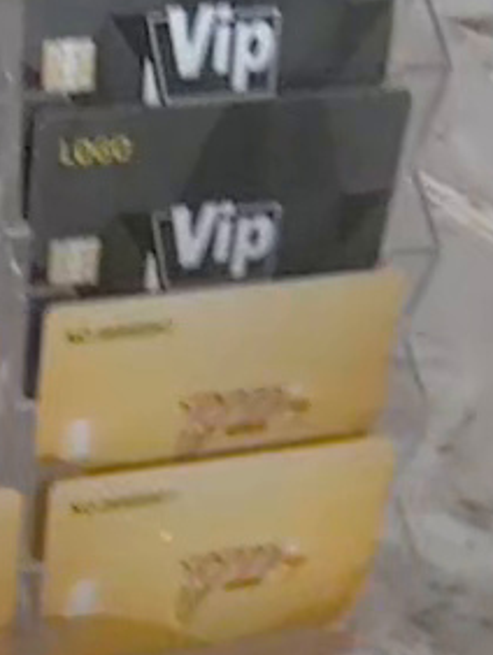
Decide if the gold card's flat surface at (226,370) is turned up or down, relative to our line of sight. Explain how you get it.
Normal (right, down, forward): x=0.48, y=0.32, z=-0.82
Result: Down.
